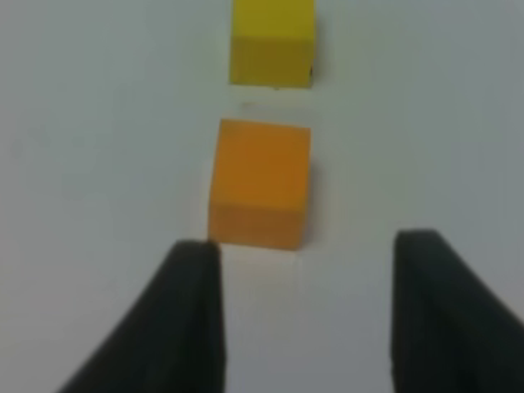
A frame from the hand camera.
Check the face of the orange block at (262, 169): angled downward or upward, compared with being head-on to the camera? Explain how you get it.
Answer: Normal (right, down, forward): x=0.06, y=-0.47, z=-0.88
Result: up
